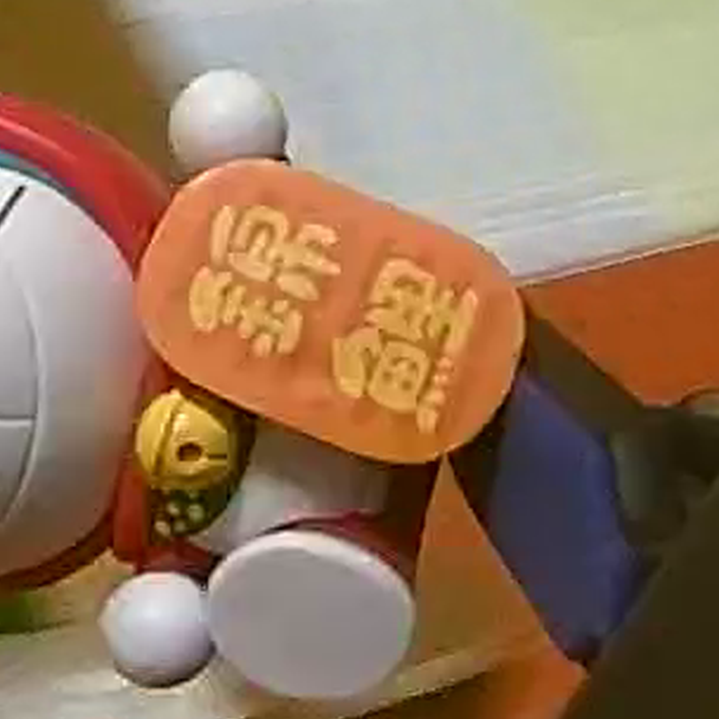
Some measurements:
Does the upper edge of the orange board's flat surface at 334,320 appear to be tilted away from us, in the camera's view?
Yep
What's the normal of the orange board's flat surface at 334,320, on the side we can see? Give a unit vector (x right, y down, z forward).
x=-0.04, y=-0.13, z=-0.99
